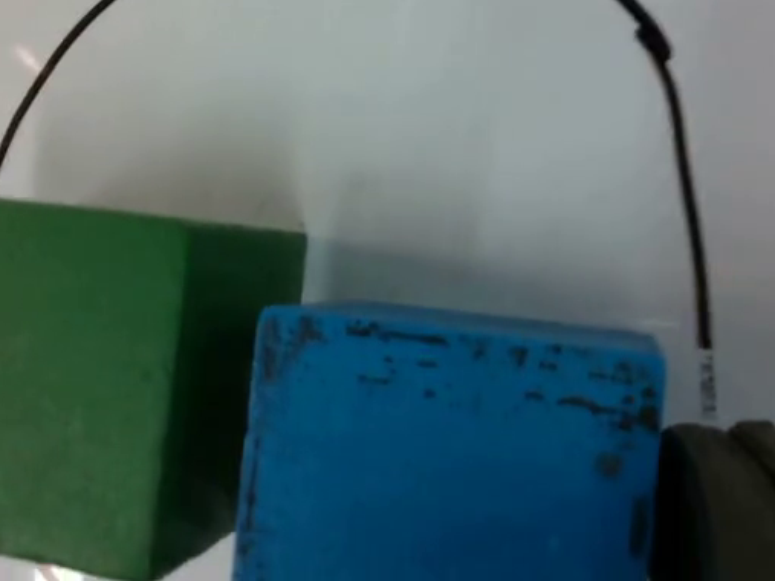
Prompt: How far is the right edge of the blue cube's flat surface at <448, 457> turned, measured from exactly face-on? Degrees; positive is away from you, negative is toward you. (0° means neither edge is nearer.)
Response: -7

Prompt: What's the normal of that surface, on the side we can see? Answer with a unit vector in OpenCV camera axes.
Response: [-0.18, -0.11, -0.98]

